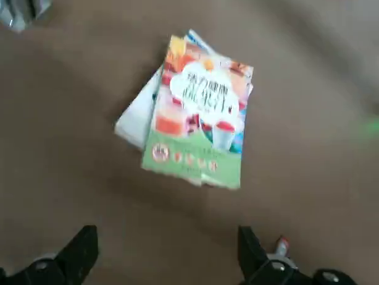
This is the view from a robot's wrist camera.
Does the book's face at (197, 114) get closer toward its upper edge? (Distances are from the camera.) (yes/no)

No

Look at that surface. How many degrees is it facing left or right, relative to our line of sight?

22 deg right

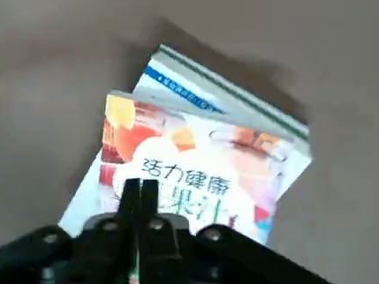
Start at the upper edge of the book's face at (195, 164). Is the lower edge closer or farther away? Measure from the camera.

Farther away

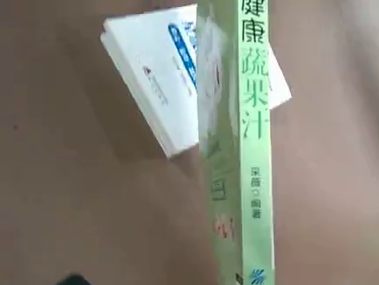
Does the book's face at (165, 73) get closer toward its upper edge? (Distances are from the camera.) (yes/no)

No

